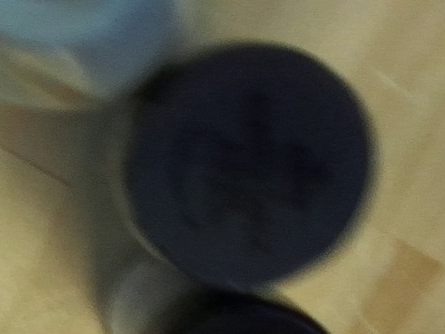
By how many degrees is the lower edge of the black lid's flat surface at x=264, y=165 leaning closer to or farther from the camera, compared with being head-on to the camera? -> farther by 4 degrees
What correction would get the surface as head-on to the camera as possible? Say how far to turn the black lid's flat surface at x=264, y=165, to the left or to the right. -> turn it left by 15 degrees
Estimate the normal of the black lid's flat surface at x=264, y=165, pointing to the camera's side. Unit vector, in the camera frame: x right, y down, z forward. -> (0.21, 0.07, -0.97)
